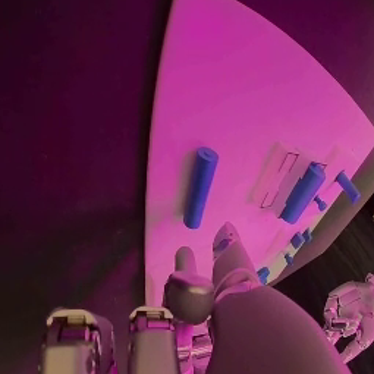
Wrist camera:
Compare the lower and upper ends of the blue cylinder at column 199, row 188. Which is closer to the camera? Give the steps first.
Ends: upper column 209, row 148; lower column 190, row 228
Axis, lower to upper (right, down, forward): [0.19, -0.81, -0.56]
Result: the upper end
